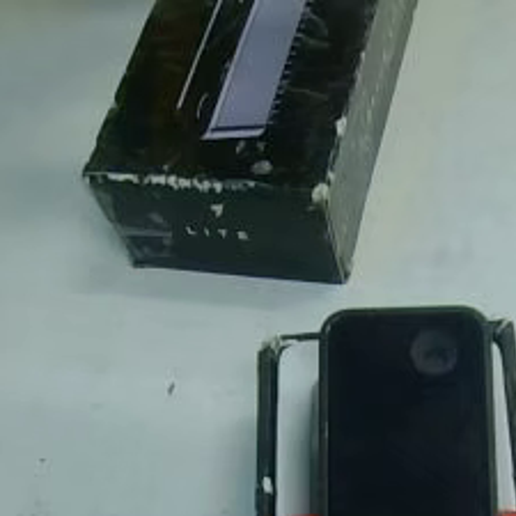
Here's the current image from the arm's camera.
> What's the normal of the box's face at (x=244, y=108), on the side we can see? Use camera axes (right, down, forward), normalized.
x=-0.23, y=-0.66, z=-0.71
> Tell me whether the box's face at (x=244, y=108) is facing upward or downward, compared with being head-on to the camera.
Up
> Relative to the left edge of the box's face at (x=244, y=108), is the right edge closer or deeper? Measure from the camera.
Closer
